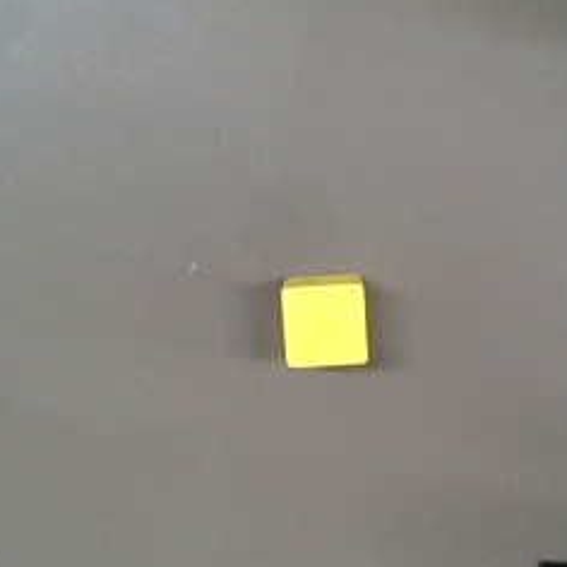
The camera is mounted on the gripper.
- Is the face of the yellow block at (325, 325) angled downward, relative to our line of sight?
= yes
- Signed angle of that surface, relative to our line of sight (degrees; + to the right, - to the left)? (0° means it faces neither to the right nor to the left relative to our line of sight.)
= -2
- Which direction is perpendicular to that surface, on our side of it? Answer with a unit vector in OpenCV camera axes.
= (-0.07, 0.13, -0.99)
